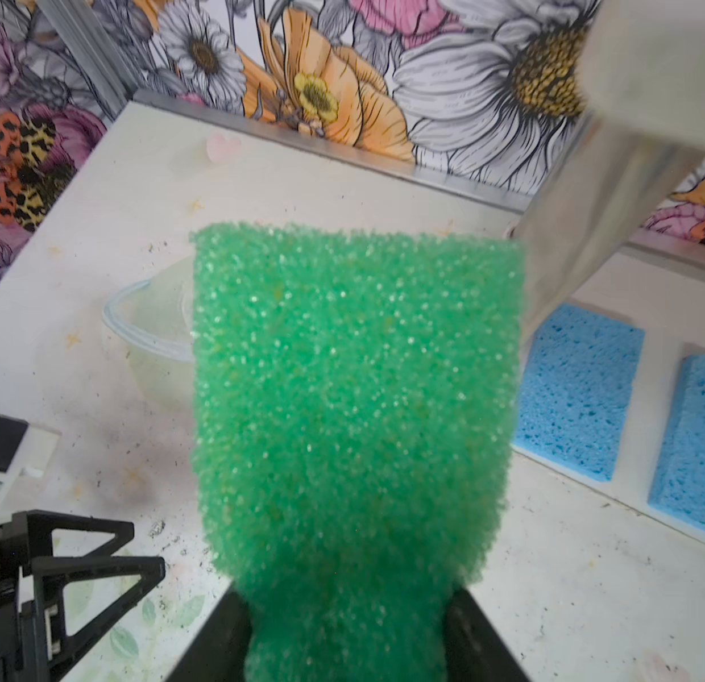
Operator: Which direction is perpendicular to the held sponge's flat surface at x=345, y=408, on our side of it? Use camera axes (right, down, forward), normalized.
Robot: (-0.01, -0.01, -1.00)
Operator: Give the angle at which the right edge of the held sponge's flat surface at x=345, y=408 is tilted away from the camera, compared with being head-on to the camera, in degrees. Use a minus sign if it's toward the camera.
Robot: -1
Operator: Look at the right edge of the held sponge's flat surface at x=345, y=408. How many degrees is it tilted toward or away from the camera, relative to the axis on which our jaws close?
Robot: Toward the camera by 2 degrees.
